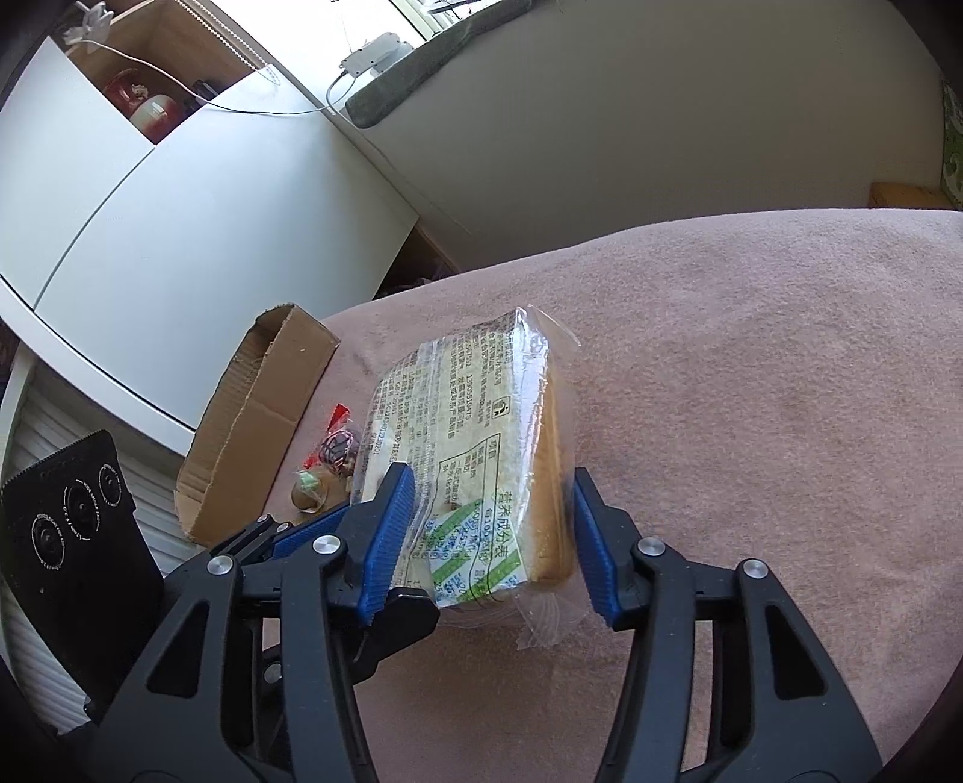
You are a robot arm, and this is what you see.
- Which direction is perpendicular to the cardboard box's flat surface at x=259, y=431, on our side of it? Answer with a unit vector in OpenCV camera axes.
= (0.82, 0.08, -0.56)
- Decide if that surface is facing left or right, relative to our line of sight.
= Right
